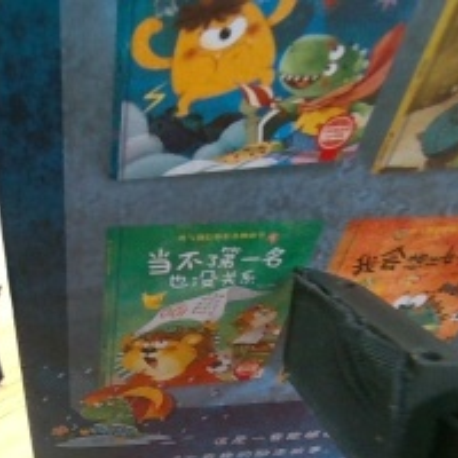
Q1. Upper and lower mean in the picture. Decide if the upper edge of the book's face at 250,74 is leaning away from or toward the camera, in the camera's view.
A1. toward the camera

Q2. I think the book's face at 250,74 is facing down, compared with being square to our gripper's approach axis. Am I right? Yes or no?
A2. yes

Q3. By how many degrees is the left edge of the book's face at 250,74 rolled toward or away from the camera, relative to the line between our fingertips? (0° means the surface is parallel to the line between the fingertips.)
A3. toward the camera by 5°

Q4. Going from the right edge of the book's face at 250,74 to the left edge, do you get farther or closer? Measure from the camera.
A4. closer

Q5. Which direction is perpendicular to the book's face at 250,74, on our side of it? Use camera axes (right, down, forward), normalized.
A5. [0.29, 0.55, -0.78]

